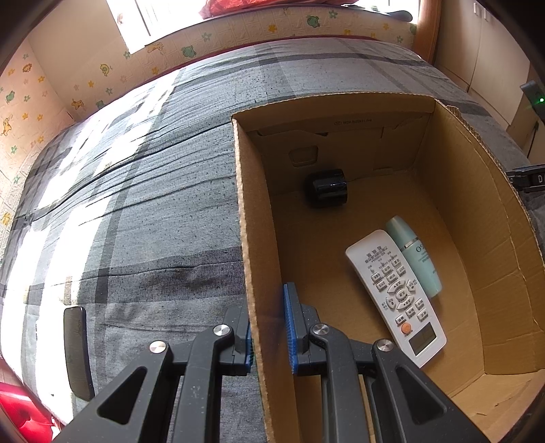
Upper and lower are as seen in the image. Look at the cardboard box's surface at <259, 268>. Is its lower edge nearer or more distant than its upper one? nearer
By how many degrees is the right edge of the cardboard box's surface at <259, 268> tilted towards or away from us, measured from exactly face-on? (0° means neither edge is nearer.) away by 67°
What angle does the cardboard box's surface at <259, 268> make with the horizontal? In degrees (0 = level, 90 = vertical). 76°
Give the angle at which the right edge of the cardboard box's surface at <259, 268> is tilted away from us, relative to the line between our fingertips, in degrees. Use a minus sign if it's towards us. 64
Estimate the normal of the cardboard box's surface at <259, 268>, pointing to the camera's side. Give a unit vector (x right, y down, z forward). [0.91, -0.32, -0.26]
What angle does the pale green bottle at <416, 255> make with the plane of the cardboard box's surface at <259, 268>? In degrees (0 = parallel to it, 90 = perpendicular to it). 14°
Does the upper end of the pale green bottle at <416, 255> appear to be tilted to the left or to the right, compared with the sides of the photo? left
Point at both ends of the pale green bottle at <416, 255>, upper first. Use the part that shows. <391, 218> and <437, 294>
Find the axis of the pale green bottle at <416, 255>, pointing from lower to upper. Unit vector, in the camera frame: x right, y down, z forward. [-0.39, -0.77, 0.50]
